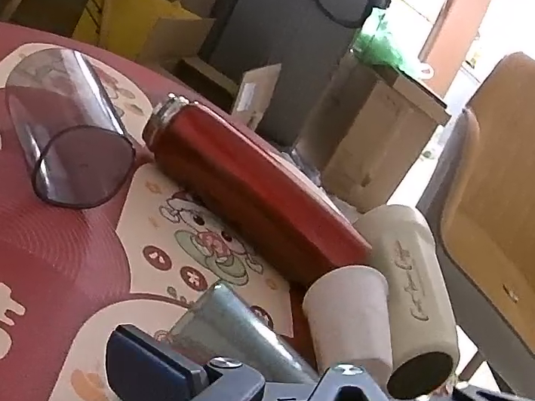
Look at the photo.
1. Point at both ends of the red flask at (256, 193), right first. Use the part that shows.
(350, 282) and (155, 110)
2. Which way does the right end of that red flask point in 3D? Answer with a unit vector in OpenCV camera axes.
[0.77, 0.63, -0.05]
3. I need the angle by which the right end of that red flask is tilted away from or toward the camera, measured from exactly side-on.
toward the camera by 5 degrees
